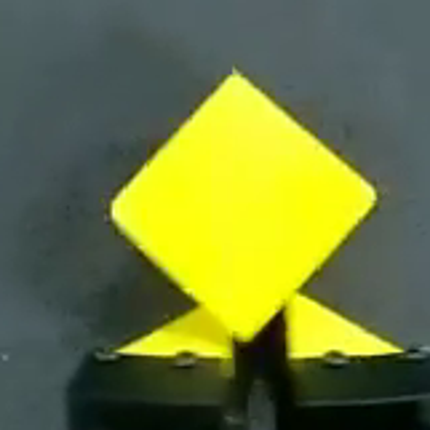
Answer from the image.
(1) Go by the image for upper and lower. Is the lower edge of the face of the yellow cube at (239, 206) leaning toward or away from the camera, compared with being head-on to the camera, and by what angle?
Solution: 0°
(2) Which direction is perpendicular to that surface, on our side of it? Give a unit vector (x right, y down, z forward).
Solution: (-0.03, 0.01, -1.00)
